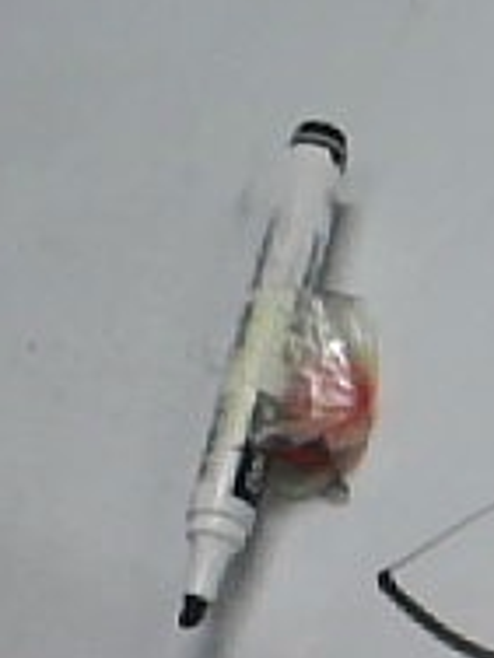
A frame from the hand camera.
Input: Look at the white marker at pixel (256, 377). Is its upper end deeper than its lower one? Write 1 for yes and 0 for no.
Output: 1
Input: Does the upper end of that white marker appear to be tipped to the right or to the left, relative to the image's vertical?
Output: Right.
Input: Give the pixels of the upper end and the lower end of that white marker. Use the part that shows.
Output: (325, 123) and (188, 626)
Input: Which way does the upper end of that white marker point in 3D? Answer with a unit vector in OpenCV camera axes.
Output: [0.24, -0.83, 0.50]
